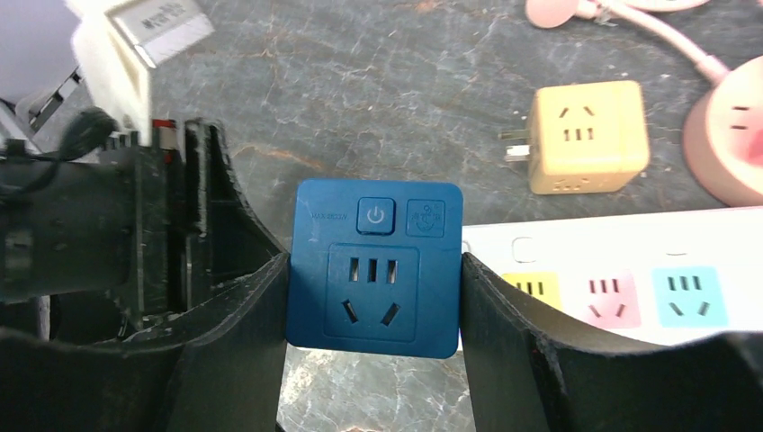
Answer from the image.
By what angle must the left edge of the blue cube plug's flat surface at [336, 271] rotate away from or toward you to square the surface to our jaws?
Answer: turn it toward me by 7 degrees
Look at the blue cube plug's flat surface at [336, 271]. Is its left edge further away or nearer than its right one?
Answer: further away
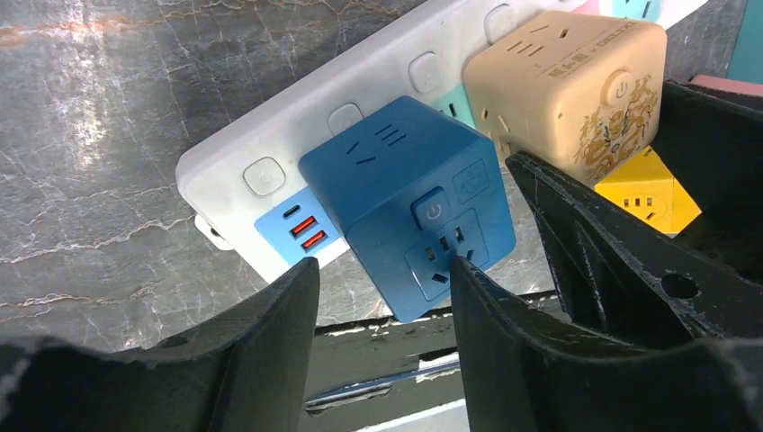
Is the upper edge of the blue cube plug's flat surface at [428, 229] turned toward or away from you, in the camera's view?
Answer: toward me
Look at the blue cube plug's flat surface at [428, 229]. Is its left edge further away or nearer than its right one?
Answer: nearer
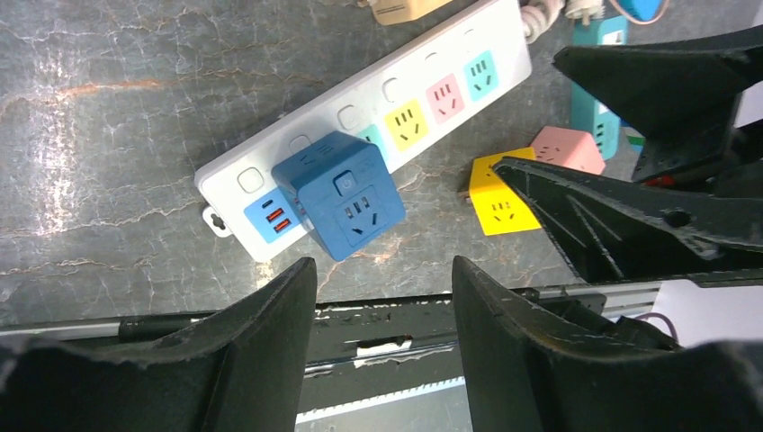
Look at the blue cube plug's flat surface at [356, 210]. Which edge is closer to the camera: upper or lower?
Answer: the upper edge
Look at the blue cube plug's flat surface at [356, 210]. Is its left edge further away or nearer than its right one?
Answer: nearer
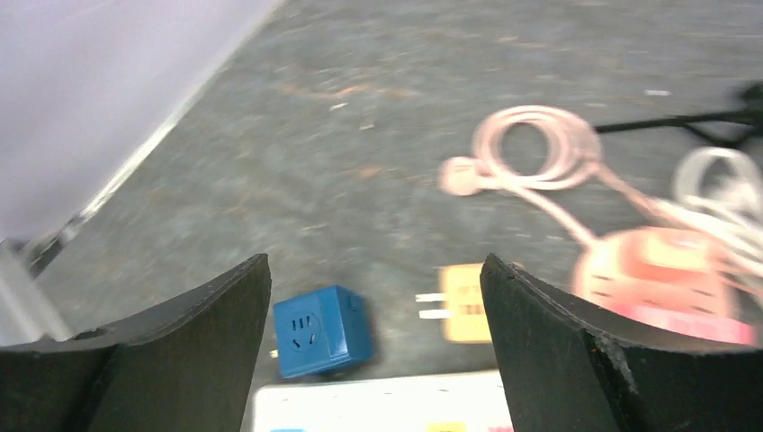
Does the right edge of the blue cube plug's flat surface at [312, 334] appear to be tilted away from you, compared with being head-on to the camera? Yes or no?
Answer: no
